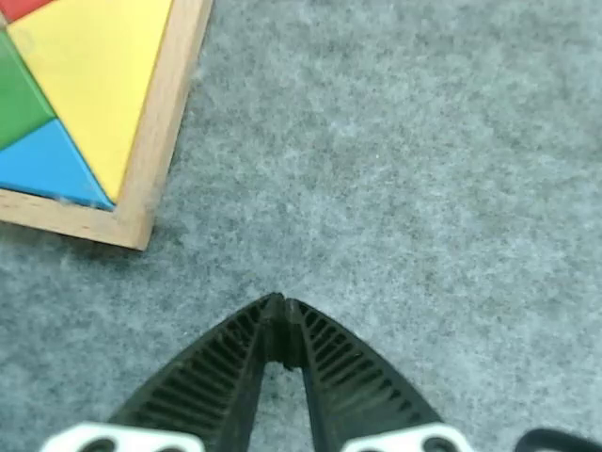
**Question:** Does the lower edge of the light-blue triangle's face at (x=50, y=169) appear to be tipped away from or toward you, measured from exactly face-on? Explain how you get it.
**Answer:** Normal (right, down, forward): (0.04, -0.13, -0.99)
Result: Toward

